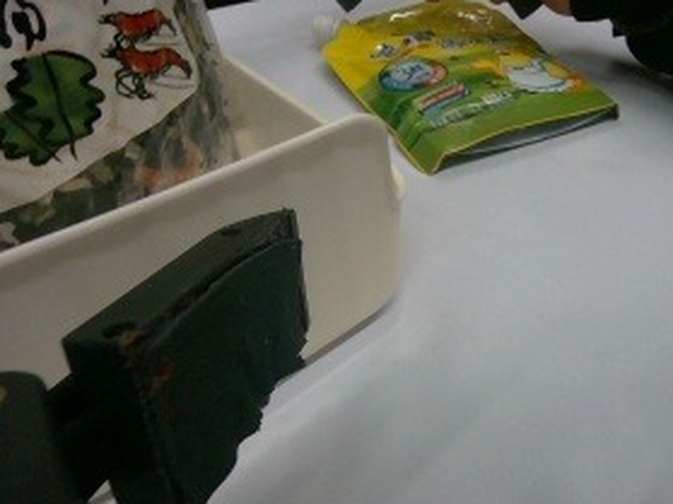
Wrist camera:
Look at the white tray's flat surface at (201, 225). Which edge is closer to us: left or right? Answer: The left edge.
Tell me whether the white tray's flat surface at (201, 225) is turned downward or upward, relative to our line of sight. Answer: Downward.
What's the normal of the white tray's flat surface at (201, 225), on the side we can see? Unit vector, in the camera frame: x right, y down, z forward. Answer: x=0.57, y=0.56, z=-0.60
